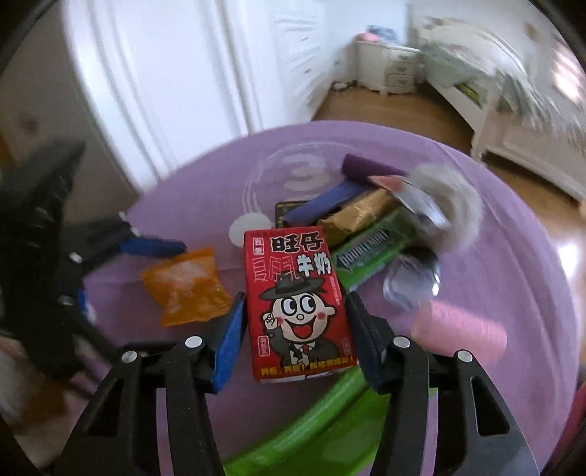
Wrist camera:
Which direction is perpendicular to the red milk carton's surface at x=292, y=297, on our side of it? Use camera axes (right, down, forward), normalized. x=0.02, y=-0.60, z=-0.80
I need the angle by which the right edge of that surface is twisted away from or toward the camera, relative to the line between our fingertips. 1 degree away from the camera
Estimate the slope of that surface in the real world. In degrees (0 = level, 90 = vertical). 9 degrees
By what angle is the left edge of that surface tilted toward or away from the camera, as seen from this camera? 1 degree toward the camera
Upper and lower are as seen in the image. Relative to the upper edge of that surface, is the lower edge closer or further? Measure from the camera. closer
